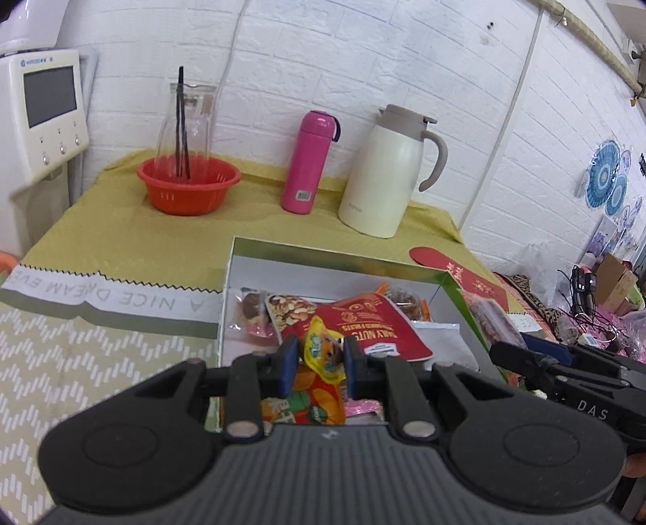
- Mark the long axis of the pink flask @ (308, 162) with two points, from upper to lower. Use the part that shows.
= (323, 112) and (293, 213)
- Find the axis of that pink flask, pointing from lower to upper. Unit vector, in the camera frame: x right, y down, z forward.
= x=0.28, y=-0.87, z=-0.41
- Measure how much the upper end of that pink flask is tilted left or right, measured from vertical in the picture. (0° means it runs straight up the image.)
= Right by 16 degrees.
